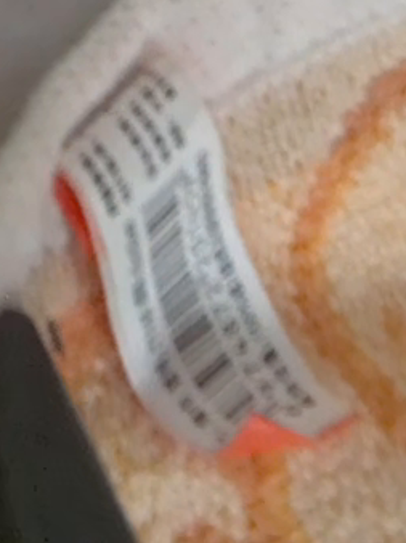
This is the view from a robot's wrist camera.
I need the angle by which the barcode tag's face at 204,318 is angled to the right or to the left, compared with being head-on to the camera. 33° right.
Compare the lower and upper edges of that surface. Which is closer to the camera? Upper.
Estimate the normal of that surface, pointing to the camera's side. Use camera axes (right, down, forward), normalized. (0.51, 0.30, -0.80)
